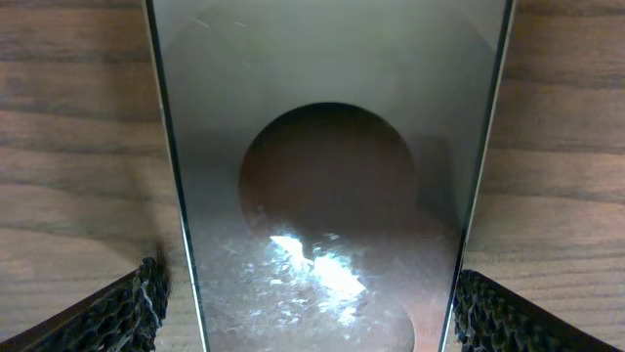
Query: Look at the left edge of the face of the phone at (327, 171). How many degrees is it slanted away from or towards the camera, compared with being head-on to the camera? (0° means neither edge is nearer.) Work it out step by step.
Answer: Normal (right, down, forward): [0.01, 0.33, -0.94]
Result: 4° towards
